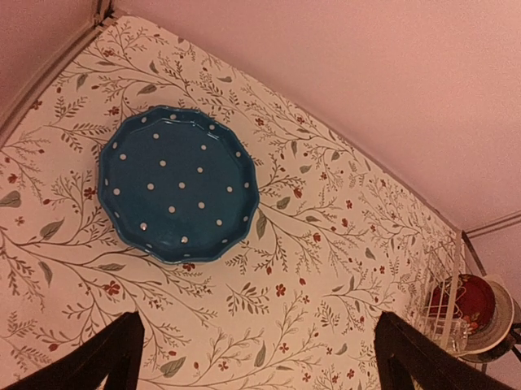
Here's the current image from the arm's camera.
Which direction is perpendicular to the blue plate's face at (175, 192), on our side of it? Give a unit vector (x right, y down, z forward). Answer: [0.50, -0.31, -0.81]
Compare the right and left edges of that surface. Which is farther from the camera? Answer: the right edge
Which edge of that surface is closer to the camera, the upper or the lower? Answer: the lower edge
